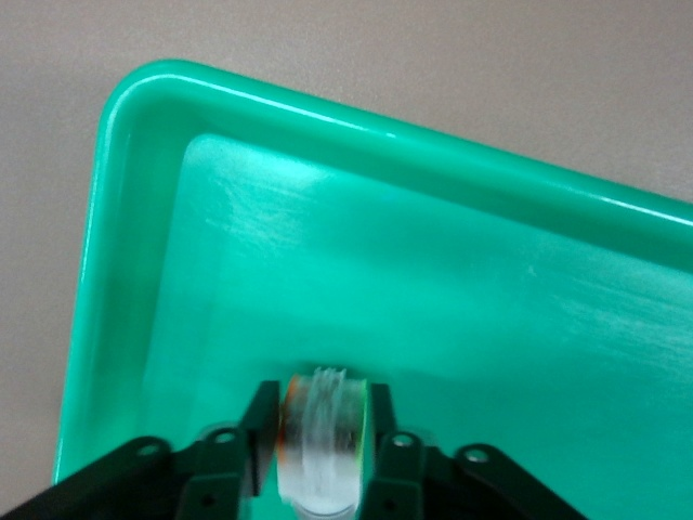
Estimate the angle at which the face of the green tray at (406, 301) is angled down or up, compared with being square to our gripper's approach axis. Down by 7°.
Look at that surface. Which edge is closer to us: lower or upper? Upper.
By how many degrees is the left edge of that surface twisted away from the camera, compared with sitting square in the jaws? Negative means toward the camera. 7
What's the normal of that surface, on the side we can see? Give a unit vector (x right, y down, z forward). (-0.13, 0.20, -0.97)
